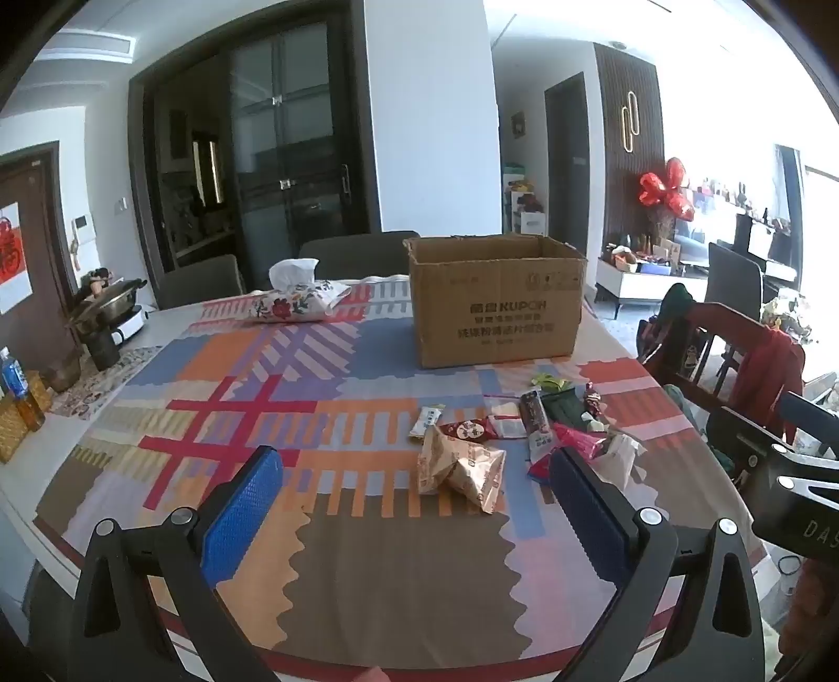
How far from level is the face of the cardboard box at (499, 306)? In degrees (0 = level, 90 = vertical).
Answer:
88 degrees.
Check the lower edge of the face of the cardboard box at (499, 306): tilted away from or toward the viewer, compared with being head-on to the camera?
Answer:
Away.
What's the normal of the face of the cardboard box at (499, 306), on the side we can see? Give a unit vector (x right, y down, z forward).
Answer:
[0.06, 0.51, -0.86]
